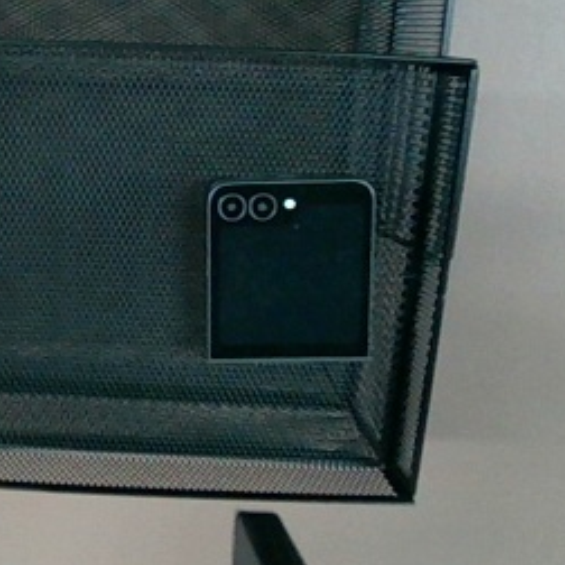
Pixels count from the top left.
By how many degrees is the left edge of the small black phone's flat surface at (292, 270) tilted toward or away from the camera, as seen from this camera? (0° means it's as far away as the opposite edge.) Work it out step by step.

Normal (right, down, forward): x=0.18, y=0.27, z=-0.95
Result: toward the camera by 11°

